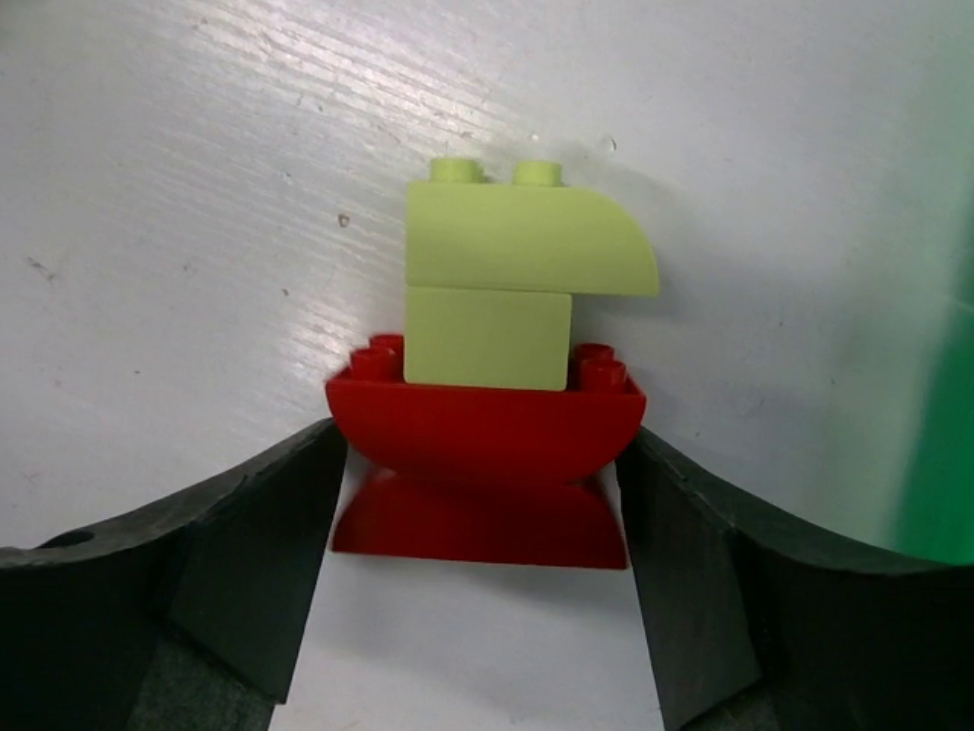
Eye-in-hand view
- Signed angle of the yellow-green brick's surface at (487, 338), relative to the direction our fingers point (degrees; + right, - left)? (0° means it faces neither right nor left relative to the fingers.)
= -2
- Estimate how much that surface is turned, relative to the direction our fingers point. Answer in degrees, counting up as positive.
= 37
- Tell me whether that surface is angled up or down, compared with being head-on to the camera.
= Down
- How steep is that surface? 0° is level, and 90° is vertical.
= 0 degrees
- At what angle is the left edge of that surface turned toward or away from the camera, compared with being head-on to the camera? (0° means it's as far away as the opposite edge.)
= 3 degrees away
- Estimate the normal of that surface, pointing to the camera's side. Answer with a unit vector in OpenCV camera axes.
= x=-0.06, y=0.23, z=-0.97
